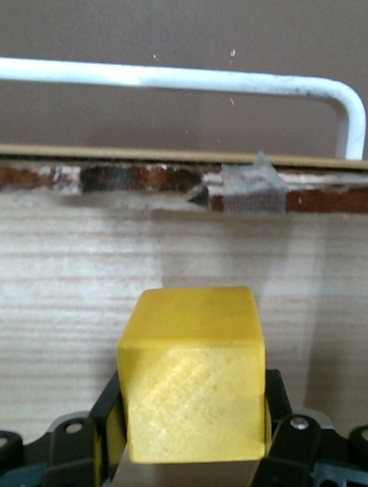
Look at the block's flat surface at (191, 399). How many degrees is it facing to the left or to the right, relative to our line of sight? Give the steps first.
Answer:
Normal (right, down, forward): x=-0.07, y=0.20, z=-0.98
Result: 3° left
